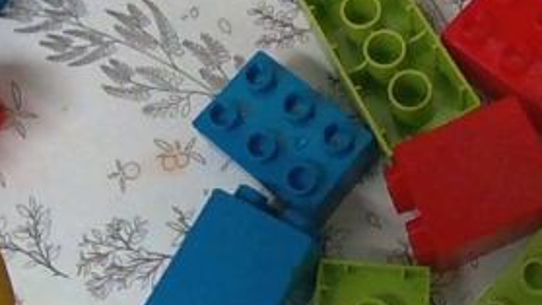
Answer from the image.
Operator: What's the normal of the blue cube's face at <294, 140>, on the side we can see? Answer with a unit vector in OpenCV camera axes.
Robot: [-0.22, -0.31, -0.93]
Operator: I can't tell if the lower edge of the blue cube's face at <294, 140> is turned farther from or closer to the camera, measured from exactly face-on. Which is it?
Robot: closer to the camera
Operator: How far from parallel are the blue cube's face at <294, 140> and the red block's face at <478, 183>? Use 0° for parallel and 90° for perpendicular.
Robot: 2 degrees
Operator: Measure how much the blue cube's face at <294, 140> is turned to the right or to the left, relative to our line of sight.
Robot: 12 degrees to the left
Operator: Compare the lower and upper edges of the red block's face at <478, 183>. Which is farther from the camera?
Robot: the upper edge
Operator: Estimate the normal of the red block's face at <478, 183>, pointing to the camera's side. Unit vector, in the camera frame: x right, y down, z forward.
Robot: [-0.20, -0.29, -0.94]
